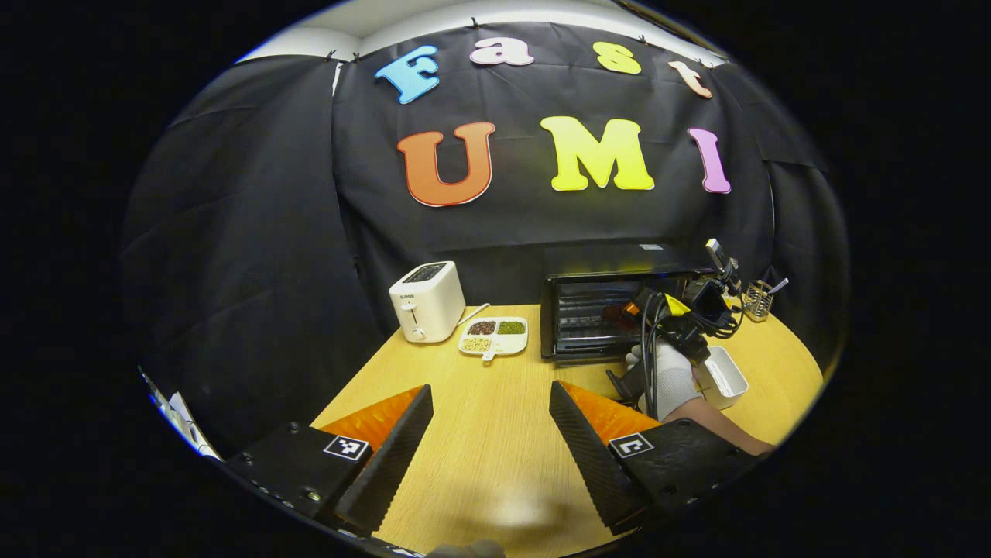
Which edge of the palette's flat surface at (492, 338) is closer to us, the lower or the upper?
lower
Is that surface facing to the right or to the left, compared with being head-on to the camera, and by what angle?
left by 11°
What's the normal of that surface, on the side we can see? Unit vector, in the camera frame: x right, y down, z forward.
x=-0.12, y=-0.90, z=-0.42
